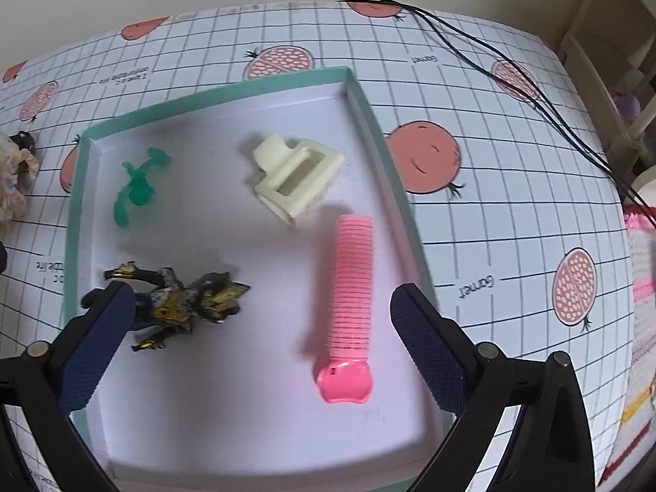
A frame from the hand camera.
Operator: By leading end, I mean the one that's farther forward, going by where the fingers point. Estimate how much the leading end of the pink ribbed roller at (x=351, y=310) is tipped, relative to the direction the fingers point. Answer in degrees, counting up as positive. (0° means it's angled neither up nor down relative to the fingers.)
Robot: 49
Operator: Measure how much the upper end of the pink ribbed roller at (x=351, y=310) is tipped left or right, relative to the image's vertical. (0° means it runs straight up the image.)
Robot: 3° right
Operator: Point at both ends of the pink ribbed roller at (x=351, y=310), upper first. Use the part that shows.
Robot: (x=353, y=214) and (x=343, y=404)
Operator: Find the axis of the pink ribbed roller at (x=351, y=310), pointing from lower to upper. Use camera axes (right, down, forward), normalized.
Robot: [0.03, -0.95, 0.30]
